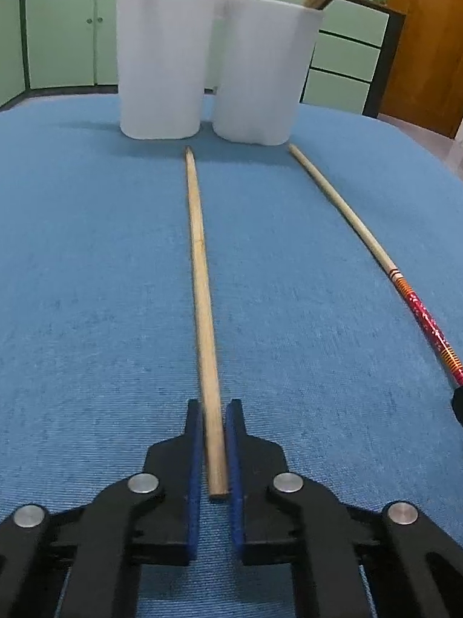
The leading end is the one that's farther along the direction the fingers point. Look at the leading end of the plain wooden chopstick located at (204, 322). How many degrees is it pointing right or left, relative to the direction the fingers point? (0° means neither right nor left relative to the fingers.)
5° left
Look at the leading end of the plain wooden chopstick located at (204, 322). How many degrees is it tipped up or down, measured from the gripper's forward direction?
36° up
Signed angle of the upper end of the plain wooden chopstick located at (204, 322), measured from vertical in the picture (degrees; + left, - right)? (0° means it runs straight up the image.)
5
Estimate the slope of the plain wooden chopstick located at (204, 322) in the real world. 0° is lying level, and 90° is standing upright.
1°
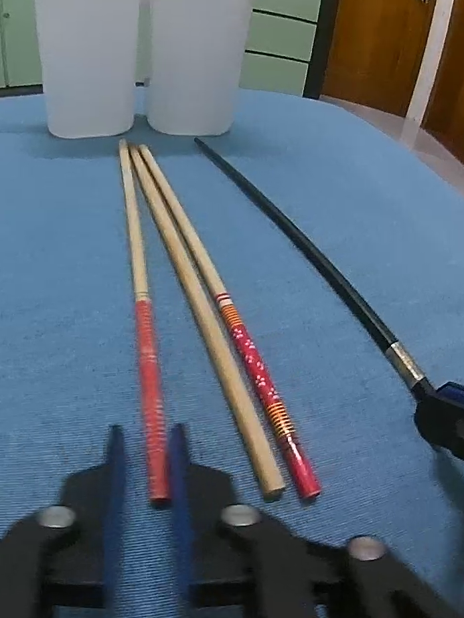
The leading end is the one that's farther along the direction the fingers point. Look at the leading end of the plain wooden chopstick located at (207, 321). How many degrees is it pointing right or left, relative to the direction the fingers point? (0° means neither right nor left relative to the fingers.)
15° left
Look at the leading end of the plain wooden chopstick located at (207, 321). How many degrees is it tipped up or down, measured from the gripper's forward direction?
35° up
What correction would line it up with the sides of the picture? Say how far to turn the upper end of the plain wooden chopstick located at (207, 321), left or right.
turn it 23° right
